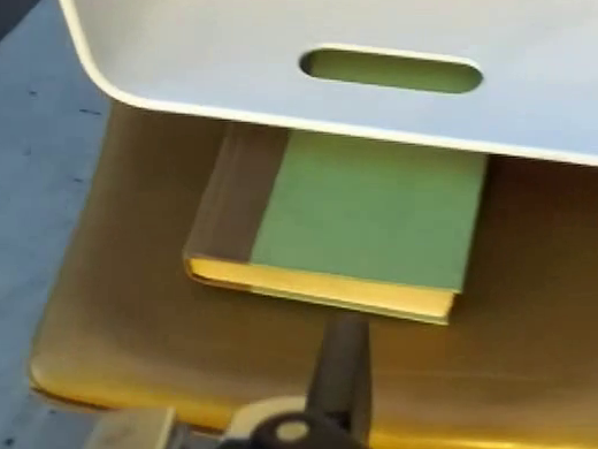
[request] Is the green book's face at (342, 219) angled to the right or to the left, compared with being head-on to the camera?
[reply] Left.
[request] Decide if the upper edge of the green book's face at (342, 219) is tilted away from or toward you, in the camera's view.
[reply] Away.
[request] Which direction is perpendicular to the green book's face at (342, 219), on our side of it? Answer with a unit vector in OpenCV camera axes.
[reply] x=-0.19, y=-0.48, z=-0.86
